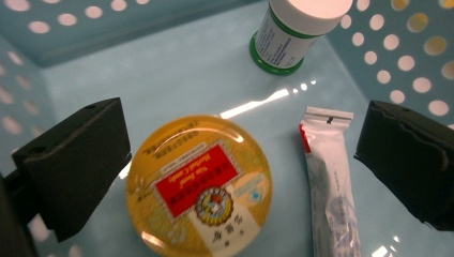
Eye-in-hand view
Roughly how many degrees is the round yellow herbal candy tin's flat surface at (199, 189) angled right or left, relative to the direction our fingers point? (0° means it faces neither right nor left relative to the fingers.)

right by 8°

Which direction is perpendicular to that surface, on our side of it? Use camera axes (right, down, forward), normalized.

(0.12, -0.24, -0.96)

